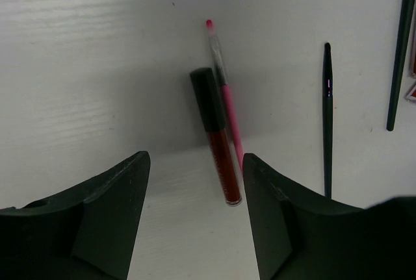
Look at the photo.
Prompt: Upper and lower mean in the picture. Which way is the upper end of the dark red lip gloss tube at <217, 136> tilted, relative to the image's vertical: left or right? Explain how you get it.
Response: Ends: upper <201, 68>; lower <235, 205>
Result: left

